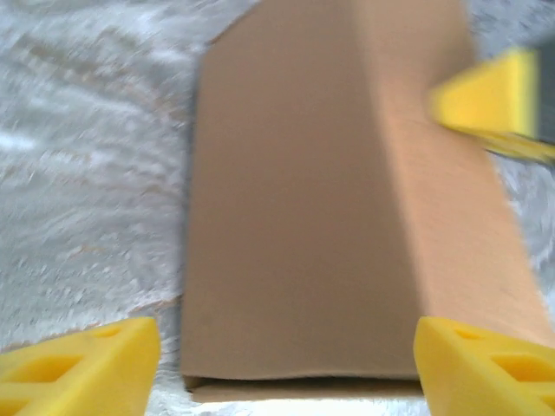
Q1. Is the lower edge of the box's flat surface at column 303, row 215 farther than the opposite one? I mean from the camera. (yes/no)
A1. no

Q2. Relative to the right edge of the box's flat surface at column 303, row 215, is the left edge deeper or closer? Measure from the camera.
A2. deeper

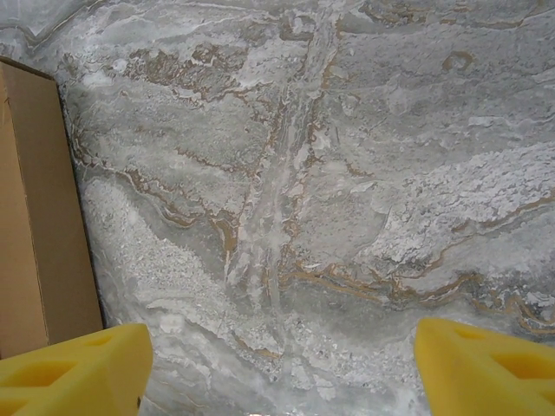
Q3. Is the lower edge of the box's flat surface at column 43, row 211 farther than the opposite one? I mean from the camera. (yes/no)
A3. no

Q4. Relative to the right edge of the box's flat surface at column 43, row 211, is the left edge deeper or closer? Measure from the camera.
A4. closer

